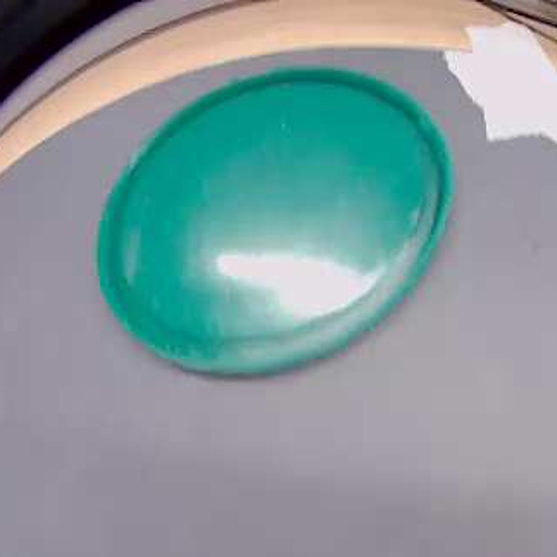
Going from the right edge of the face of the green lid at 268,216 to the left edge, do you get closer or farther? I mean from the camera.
farther
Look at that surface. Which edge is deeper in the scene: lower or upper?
the upper edge
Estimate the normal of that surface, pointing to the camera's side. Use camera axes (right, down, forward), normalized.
(-0.26, -0.31, -0.92)
